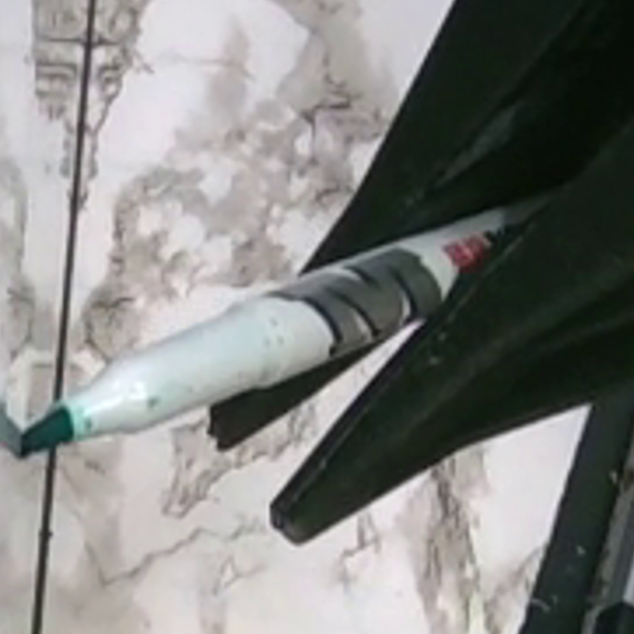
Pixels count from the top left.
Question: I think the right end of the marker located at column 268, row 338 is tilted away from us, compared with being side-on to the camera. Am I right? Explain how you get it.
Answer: Ends: right column 539, row 220; left column 19, row 446
Axis, left to right (right, down, forward): x=0.63, y=-0.26, z=0.73
Result: yep

